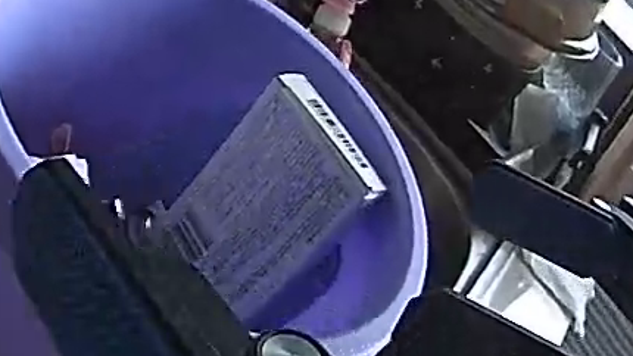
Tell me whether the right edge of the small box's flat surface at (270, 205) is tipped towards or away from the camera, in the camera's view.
towards

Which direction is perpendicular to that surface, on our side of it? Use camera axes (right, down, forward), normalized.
(-0.50, 0.09, -0.86)

